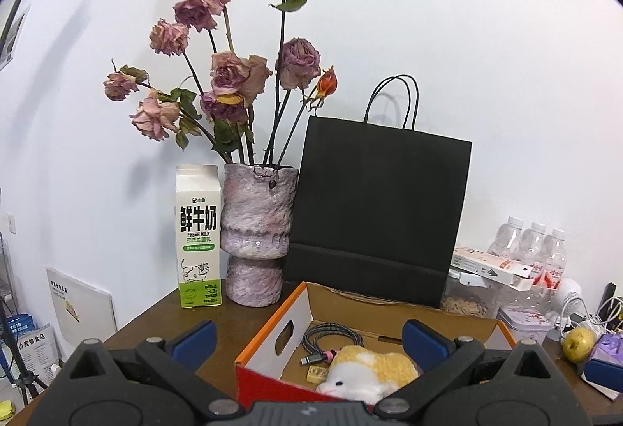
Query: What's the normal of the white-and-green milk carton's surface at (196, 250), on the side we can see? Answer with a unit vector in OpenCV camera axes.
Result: [0.46, 0.19, -0.87]
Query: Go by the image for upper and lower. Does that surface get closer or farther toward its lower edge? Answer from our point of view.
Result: farther
